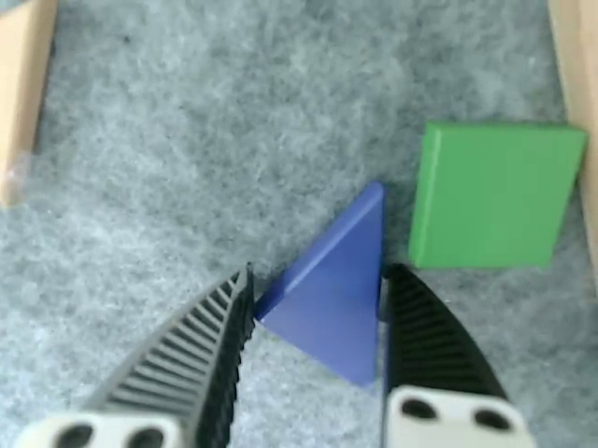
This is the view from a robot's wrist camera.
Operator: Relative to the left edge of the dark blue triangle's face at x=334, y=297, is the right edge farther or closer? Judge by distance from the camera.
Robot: farther
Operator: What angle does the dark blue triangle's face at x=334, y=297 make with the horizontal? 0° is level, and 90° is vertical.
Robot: 6 degrees
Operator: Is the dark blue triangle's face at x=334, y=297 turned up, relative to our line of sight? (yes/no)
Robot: no
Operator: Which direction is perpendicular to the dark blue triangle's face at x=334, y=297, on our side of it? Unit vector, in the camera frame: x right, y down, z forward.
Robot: (0.07, 0.44, -0.90)
